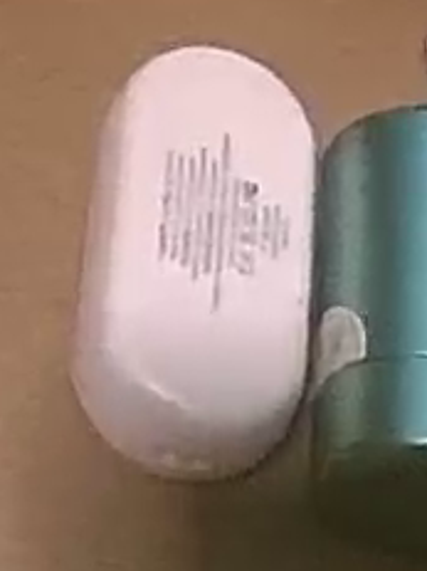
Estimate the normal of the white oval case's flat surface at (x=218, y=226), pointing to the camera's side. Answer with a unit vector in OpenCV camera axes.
x=0.22, y=-0.45, z=-0.86

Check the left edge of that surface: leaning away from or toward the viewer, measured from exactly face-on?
toward

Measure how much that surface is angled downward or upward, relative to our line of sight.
30 degrees up

